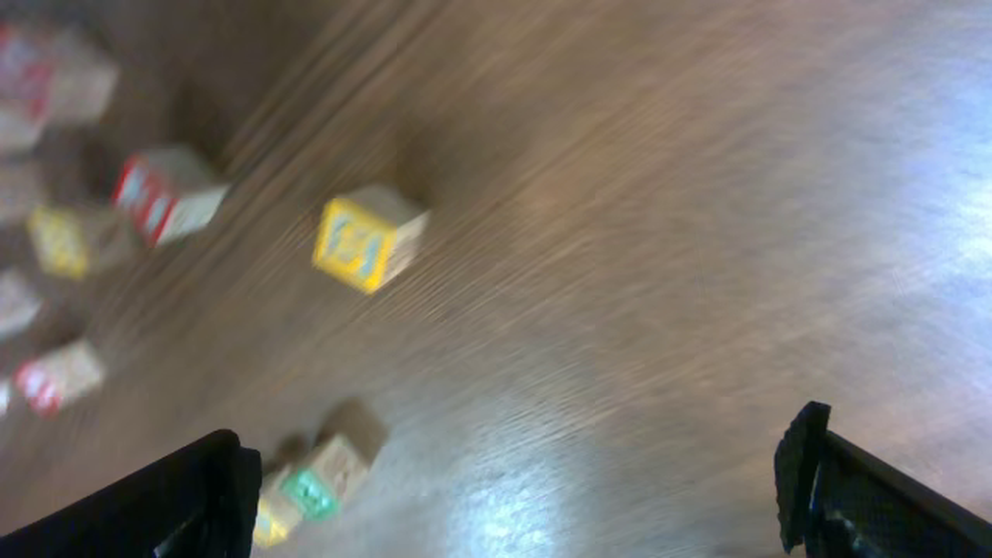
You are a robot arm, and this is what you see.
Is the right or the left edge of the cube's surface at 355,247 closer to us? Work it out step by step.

Normal (right, down, forward): [-0.30, 0.37, -0.88]
Result: right

